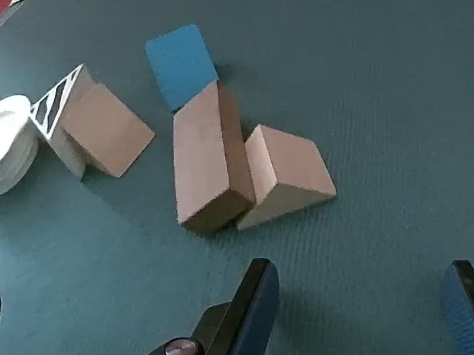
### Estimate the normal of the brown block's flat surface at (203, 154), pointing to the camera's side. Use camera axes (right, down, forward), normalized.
(-0.66, -0.41, -0.63)

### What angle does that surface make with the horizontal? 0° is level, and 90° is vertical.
25 degrees

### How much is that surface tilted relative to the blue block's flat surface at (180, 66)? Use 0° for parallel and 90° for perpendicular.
53 degrees

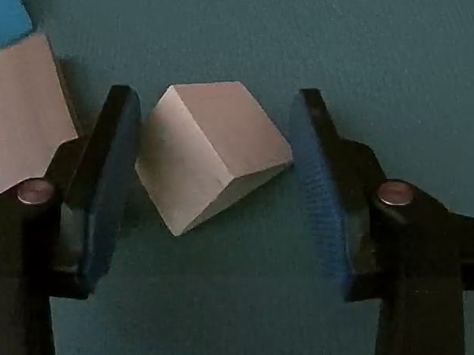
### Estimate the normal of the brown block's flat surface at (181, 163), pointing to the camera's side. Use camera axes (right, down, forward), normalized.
(-0.50, 0.21, -0.84)

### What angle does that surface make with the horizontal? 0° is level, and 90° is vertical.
40 degrees

